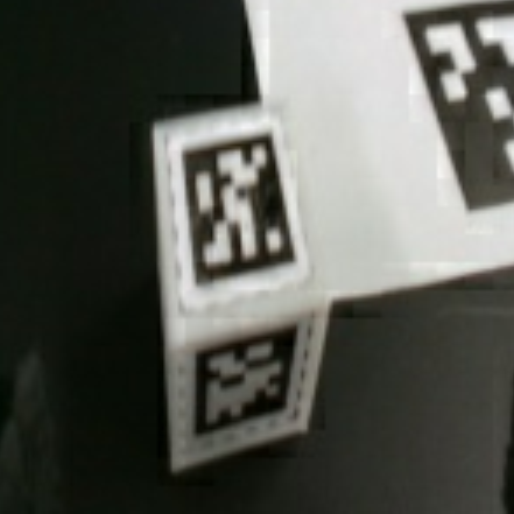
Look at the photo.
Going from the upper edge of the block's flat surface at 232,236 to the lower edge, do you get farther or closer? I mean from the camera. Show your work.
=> Normal (right, down, forward): [0.09, -0.60, -0.79]
Result: Closer
